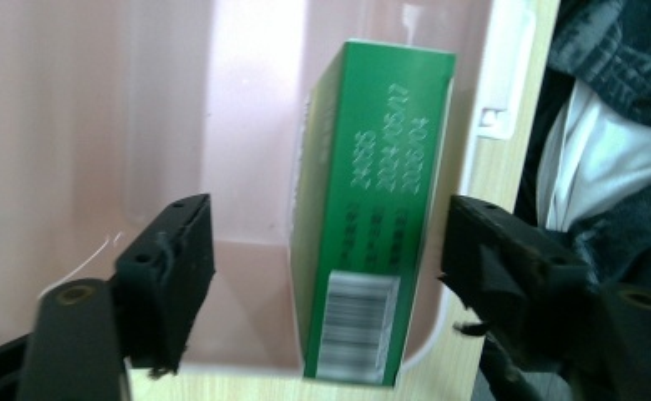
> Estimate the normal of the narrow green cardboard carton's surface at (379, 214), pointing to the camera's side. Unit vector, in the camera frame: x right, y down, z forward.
(0.10, 0.19, -0.98)
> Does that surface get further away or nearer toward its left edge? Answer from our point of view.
nearer
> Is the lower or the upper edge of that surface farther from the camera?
lower
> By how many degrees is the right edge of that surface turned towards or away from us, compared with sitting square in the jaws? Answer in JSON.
{"direction": "away", "degrees": 2}
